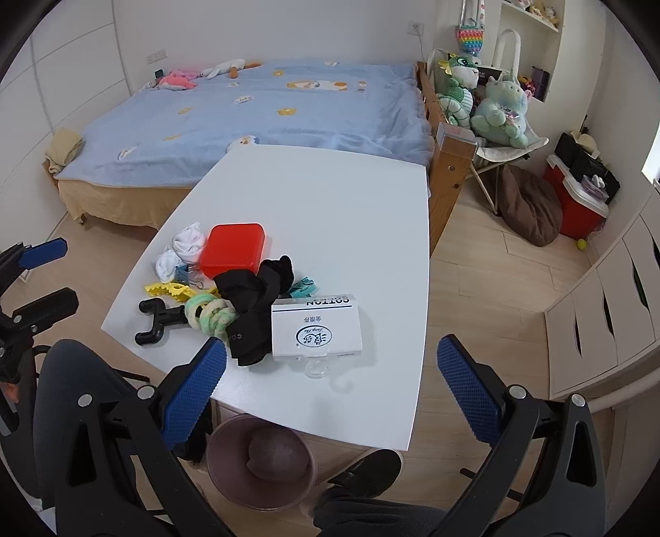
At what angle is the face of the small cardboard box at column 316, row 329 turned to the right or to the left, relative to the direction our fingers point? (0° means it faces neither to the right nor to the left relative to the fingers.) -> to the right by 2 degrees
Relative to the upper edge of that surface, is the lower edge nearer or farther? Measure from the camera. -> nearer
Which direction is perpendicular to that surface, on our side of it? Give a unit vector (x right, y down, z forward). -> x=0.03, y=-0.43, z=-0.90
